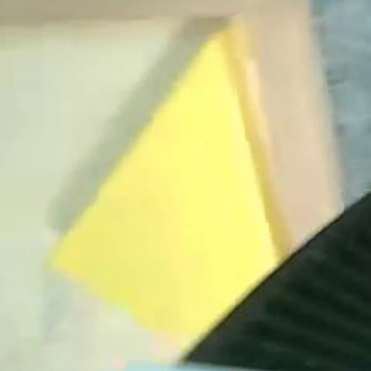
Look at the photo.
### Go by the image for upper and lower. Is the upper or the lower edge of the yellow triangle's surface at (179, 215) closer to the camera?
upper

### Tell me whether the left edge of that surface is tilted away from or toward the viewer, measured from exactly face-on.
away

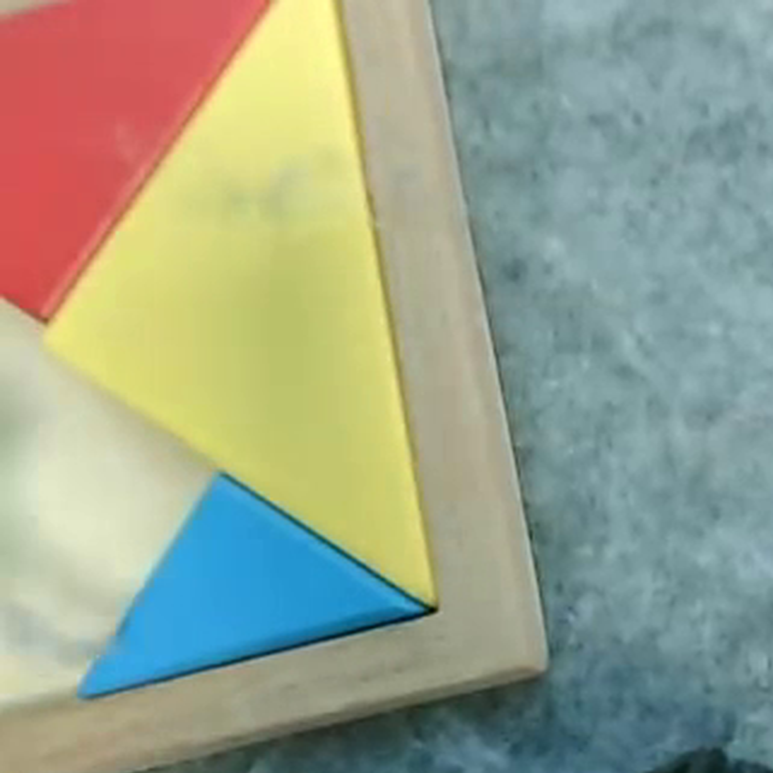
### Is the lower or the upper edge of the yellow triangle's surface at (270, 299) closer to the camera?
lower

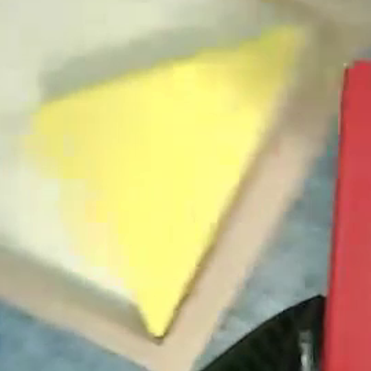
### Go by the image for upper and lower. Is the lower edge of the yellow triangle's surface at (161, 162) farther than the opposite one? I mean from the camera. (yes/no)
yes

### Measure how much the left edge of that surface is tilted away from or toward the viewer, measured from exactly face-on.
away by 20 degrees

